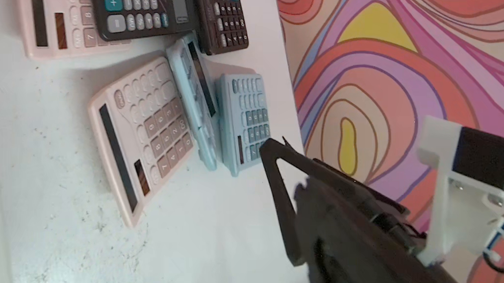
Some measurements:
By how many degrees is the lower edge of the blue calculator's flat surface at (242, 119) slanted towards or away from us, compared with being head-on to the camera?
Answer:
towards us by 3 degrees
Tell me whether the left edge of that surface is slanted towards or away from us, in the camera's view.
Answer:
towards us
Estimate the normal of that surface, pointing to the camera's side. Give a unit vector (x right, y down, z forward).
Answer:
x=0.88, y=0.00, z=-0.47
